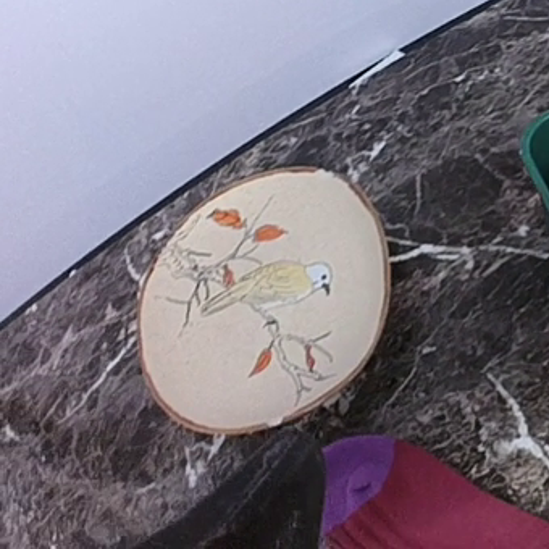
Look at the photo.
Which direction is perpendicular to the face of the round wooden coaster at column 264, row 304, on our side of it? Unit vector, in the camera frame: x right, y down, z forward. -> [-0.47, -0.48, -0.74]
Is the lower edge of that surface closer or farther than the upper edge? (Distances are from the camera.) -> closer
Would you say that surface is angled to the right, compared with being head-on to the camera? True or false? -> false
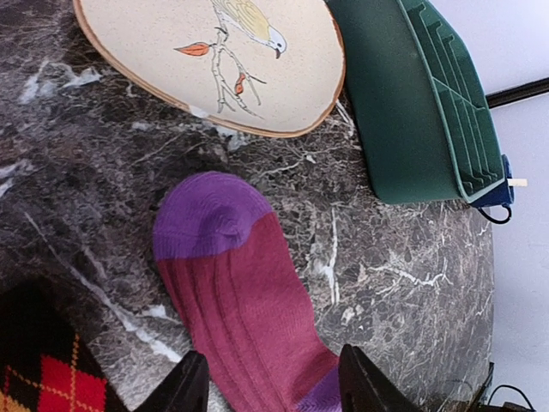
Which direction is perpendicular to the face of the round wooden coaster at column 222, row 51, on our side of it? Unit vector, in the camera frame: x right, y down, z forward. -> [0.60, -0.16, -0.78]
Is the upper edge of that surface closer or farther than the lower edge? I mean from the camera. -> farther
